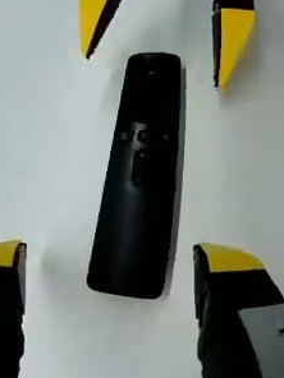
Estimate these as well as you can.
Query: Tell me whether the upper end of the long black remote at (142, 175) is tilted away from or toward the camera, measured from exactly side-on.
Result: away from the camera
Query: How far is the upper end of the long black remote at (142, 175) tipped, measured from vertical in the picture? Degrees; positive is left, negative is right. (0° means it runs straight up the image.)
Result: -6
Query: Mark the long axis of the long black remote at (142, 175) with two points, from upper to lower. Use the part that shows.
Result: (153, 52) and (126, 296)
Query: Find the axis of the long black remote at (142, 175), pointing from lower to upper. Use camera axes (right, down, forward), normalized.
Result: x=0.10, y=-0.96, z=0.27
